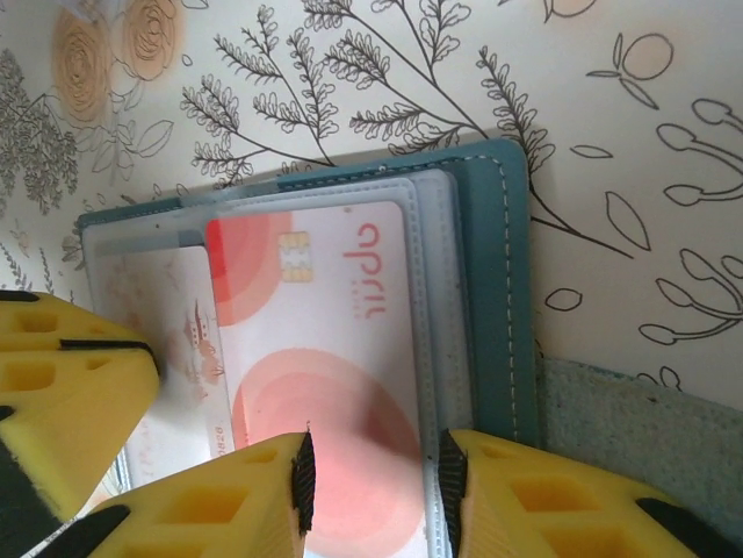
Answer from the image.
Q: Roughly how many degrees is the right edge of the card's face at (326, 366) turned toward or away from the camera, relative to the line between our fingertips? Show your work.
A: Normal (right, down, forward): [-0.48, 0.16, -0.86]
Line between the fingertips: [1.00, -0.02, -0.01]
Result: Toward by 29°
